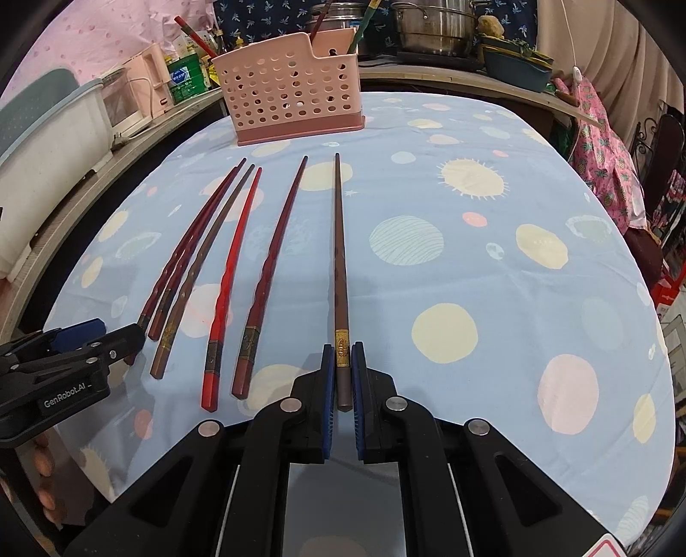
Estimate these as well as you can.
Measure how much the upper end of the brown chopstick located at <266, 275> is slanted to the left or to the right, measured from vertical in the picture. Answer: right by 15 degrees
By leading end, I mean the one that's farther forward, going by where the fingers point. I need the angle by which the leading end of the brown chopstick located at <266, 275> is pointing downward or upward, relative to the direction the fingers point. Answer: up by 40 degrees
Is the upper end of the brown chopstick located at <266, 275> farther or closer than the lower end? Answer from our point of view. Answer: farther
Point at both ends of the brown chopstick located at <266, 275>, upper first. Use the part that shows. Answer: <306, 156> and <238, 398>
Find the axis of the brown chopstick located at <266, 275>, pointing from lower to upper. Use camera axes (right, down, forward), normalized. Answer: [0.05, -0.80, 0.60]
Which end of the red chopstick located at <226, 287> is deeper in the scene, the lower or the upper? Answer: upper
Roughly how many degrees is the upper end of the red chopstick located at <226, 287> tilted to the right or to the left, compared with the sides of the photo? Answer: right by 12 degrees
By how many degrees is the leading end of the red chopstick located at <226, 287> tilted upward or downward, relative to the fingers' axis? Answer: up by 39 degrees
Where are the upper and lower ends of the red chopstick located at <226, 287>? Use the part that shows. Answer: <260, 167> and <208, 411>
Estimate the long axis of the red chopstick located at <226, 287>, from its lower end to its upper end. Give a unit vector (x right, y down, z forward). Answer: [-0.08, -0.78, 0.62]
